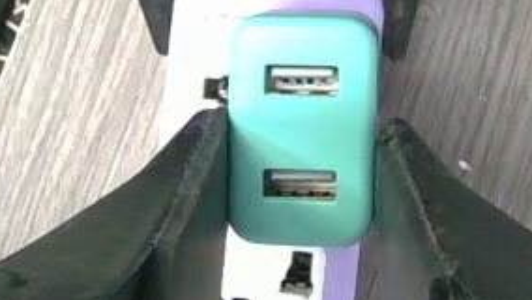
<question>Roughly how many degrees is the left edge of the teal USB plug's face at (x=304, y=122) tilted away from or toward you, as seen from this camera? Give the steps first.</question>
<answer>Normal (right, down, forward): x=-0.07, y=0.13, z=-0.99
Result: 2 deg away.</answer>
